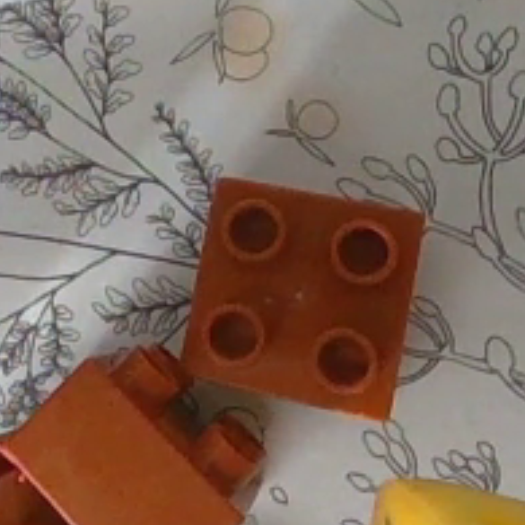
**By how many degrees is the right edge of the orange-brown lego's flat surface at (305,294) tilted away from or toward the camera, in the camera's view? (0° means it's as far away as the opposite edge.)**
1° toward

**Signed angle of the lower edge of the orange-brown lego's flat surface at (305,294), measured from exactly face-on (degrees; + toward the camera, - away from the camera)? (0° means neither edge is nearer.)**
4

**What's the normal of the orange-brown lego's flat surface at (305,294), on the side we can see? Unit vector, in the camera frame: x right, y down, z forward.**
[-0.05, -0.11, -0.99]

